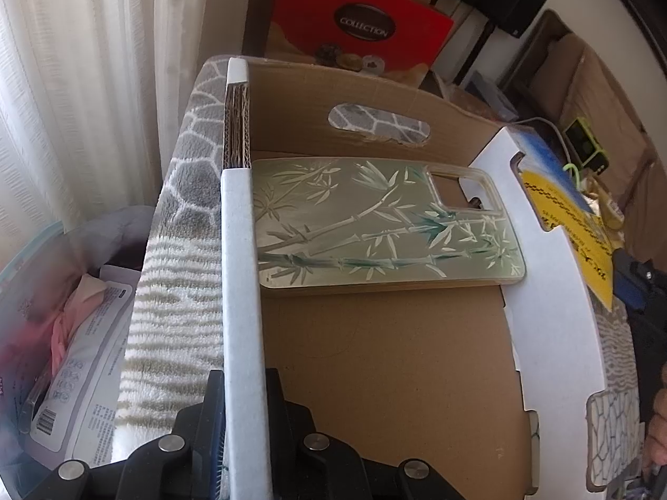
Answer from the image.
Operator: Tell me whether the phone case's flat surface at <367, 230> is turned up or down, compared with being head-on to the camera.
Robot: up
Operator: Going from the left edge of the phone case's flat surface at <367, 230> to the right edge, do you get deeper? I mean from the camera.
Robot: yes
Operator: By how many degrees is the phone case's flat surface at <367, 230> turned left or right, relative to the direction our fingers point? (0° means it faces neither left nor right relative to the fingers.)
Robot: left by 2°
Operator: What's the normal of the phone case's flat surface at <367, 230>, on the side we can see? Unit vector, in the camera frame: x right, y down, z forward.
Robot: [0.25, -0.45, -0.86]
